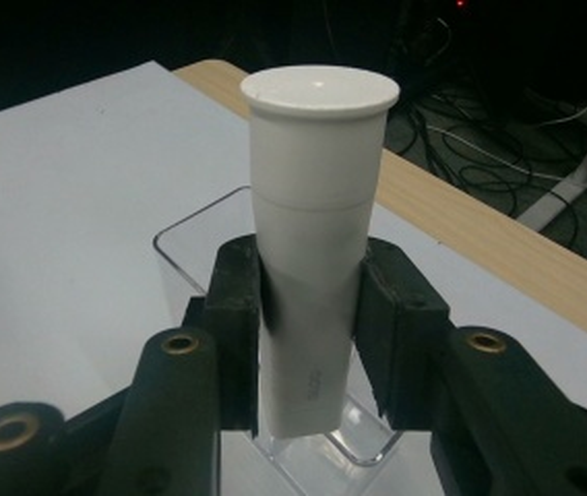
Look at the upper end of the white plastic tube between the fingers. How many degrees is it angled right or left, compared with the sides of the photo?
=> 2° right
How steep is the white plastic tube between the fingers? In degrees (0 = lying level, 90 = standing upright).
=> 75°
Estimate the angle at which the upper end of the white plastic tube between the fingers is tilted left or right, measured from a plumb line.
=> 6° left
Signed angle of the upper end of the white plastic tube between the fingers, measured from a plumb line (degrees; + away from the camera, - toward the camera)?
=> 14
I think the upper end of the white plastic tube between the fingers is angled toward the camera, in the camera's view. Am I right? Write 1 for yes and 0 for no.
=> 1
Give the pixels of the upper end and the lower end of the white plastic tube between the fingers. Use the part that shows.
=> x=321, y=67 and x=307, y=439
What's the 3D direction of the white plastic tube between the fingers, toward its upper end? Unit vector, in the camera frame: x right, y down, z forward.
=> [0.01, -0.84, -0.53]
